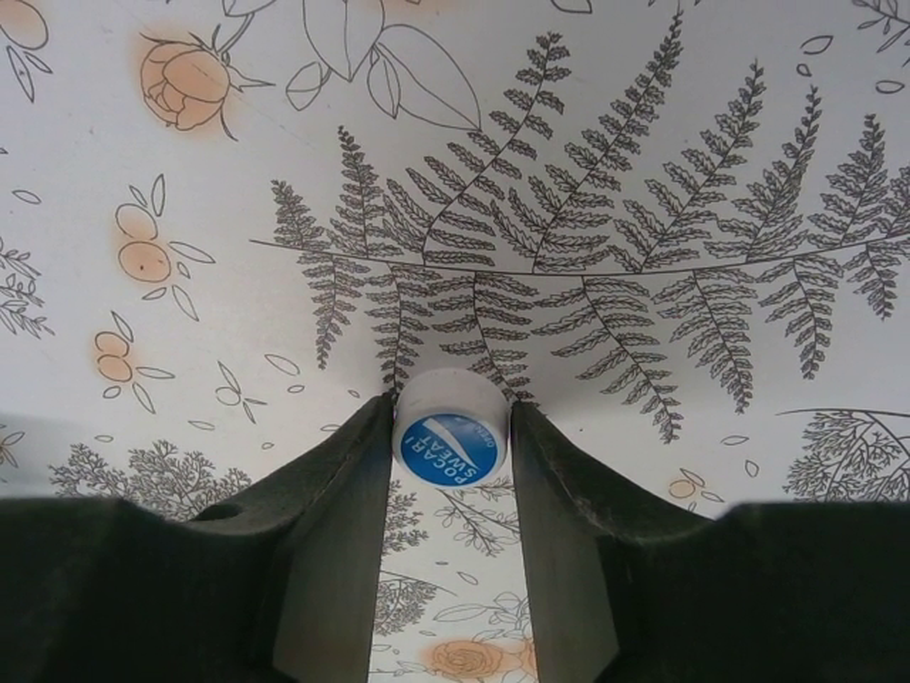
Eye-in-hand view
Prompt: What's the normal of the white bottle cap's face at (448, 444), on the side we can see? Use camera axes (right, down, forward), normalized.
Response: (-0.02, 0.49, -0.87)

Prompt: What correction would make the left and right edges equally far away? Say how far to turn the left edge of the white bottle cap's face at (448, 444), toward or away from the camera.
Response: turn it toward the camera by 2°

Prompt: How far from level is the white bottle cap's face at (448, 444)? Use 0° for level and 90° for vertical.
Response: 4°

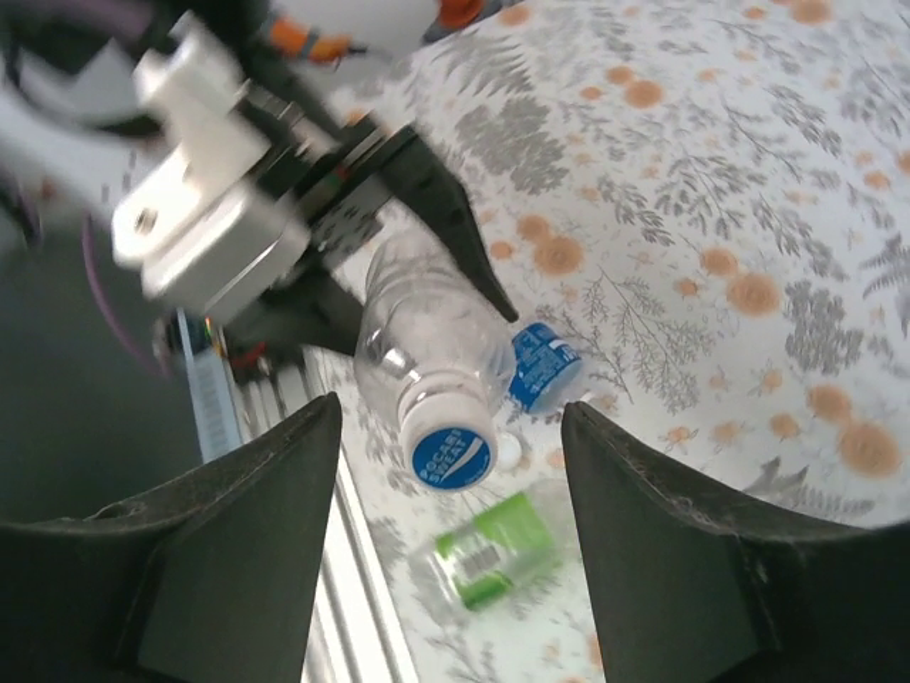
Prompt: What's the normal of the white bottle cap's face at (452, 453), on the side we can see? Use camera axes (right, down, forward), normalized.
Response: (0.12, 0.40, -0.91)

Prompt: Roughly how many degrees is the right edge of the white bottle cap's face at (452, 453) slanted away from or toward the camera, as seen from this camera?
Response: away from the camera by 8°

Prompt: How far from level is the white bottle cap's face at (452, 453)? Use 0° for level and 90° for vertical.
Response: 53°

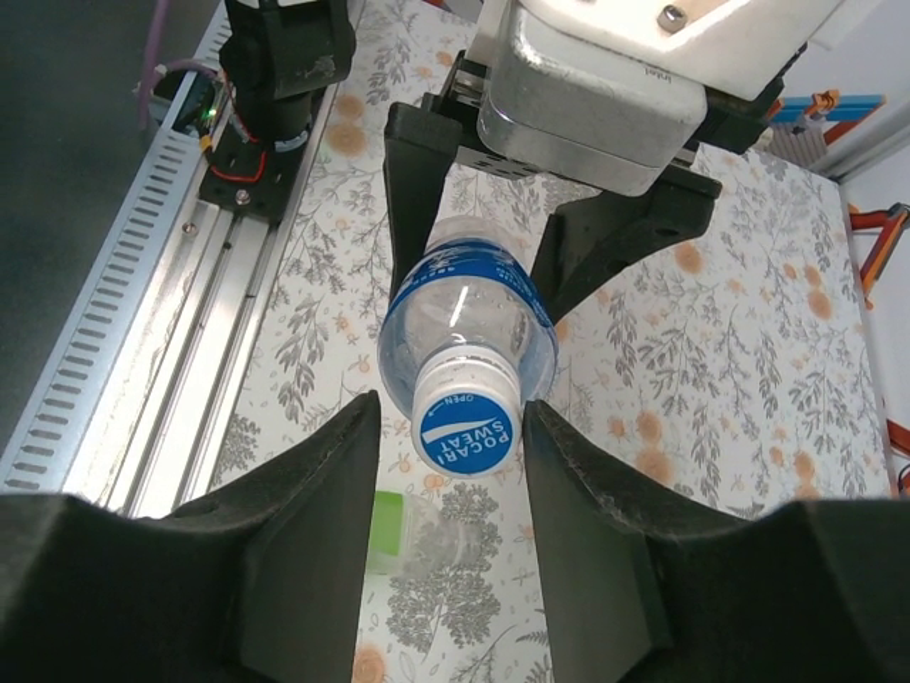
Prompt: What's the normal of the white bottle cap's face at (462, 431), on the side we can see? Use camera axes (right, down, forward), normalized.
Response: (-0.03, 0.35, -0.94)

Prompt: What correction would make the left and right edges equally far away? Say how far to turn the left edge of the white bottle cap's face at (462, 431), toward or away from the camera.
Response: turn it toward the camera by 1°

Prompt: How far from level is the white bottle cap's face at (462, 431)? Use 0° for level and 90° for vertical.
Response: 46°

